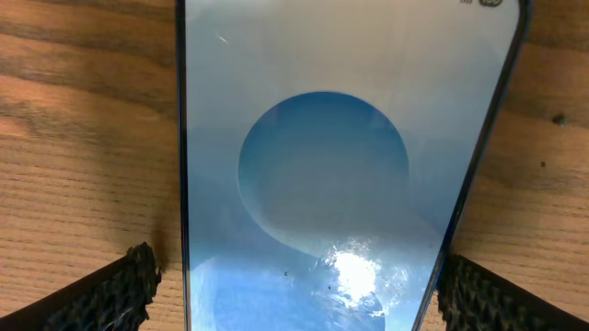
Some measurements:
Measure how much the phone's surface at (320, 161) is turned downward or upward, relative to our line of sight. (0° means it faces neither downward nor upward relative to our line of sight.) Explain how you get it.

Normal (right, down, forward): [-0.04, 0.34, -0.94]
Result: 19 deg downward

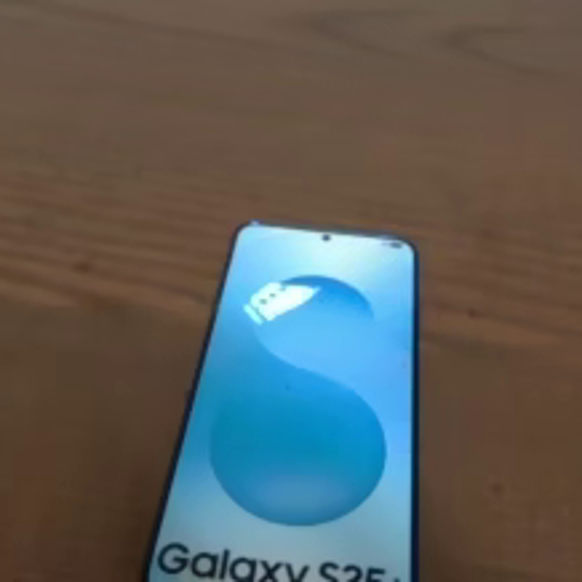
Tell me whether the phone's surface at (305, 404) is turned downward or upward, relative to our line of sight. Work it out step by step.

Normal (right, down, forward): [0.05, -0.71, -0.71]
Result: upward

